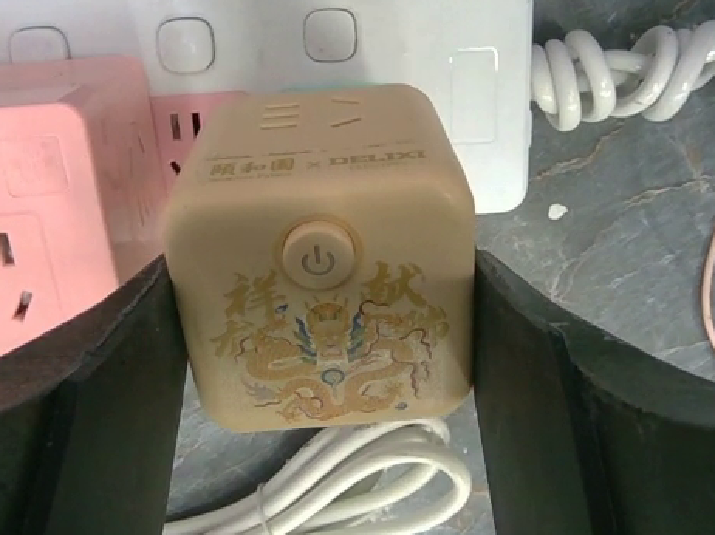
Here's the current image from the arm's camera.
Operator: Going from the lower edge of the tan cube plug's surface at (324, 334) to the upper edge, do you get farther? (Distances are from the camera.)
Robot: no
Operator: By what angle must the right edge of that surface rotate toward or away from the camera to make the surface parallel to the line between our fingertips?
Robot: turn it toward the camera by 2 degrees
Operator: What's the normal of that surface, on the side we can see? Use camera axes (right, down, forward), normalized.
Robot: x=0.06, y=0.42, z=-0.90
